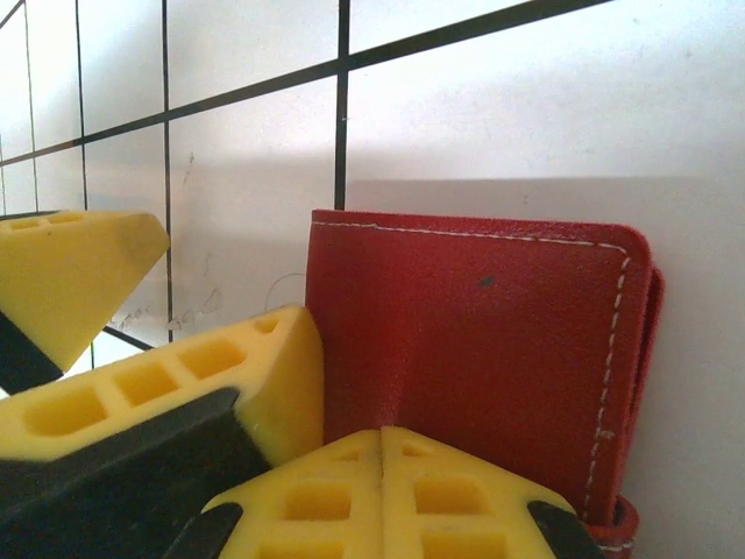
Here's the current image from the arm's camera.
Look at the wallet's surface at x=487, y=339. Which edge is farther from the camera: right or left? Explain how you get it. Normal (right, down, forward): [-0.65, 0.04, -0.76]
Result: left
